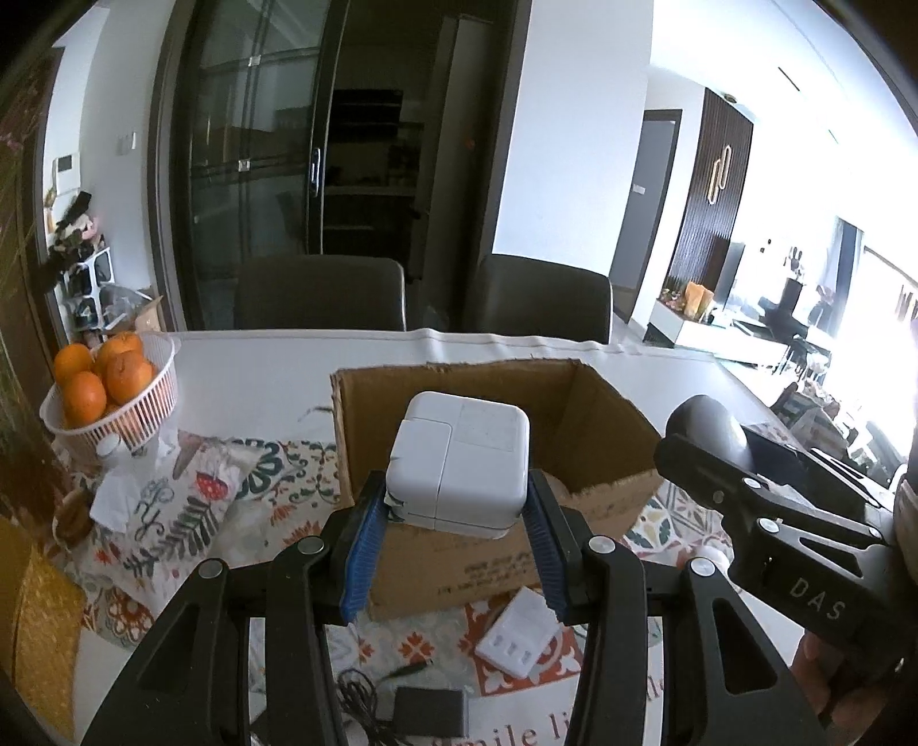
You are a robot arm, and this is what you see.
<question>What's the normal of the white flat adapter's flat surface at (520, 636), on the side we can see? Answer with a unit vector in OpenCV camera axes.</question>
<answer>x=0.11, y=-0.83, z=-0.55</answer>
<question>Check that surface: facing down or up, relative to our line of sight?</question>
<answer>Up.</answer>
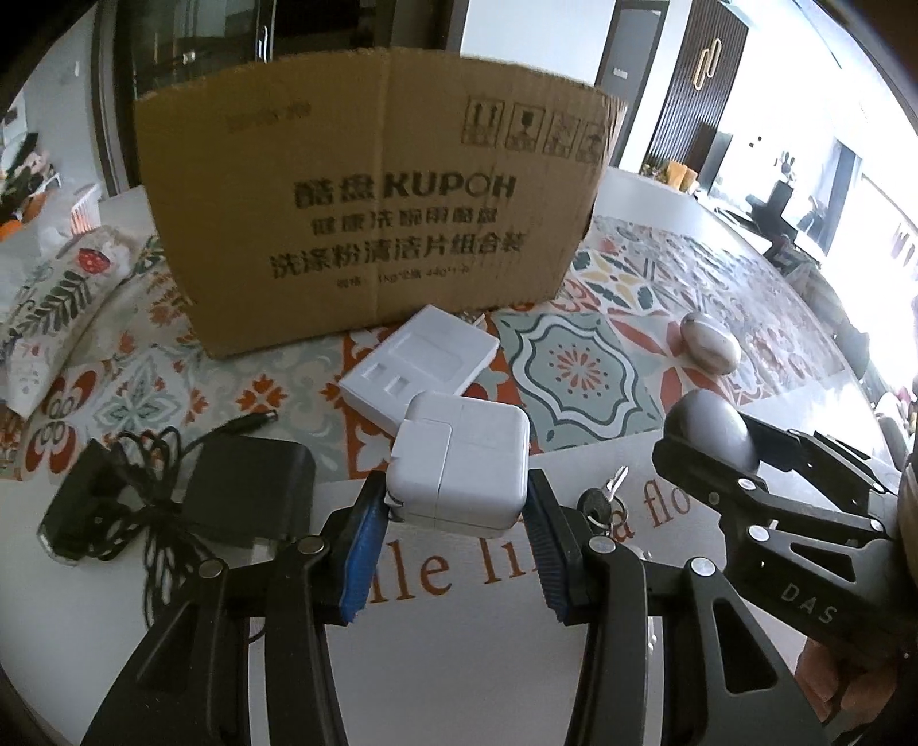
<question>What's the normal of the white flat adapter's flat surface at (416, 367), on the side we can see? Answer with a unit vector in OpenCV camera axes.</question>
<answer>x=0.12, y=-0.63, z=-0.76</answer>
